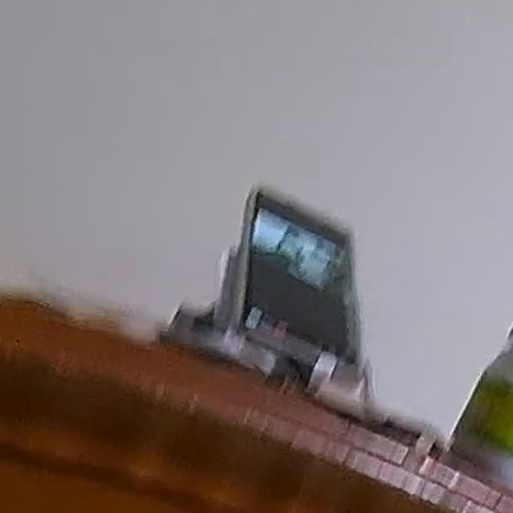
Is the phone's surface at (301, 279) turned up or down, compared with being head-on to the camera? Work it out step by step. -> Normal (right, down, forward): [0.49, -0.72, -0.49]
Result: Up
